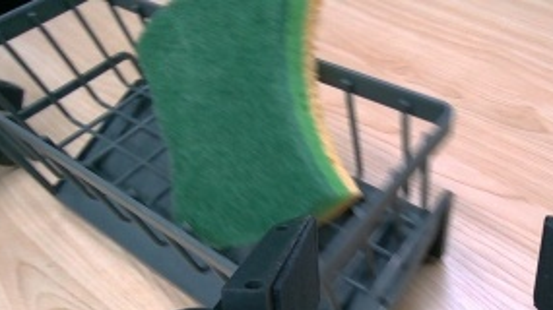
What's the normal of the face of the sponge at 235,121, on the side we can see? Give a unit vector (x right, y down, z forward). [-0.62, 0.04, -0.79]
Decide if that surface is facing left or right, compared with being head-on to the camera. Left.
